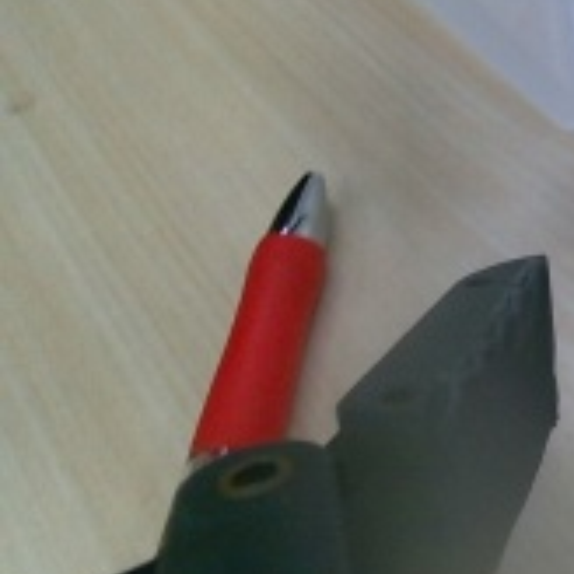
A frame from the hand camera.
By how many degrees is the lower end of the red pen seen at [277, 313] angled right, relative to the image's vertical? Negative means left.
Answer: -16
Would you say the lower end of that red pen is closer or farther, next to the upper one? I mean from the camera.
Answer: Closer.
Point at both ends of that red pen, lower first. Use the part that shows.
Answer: [234, 461] and [317, 174]
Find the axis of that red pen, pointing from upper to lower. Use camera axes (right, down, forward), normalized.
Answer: x=-0.21, y=0.87, z=-0.44
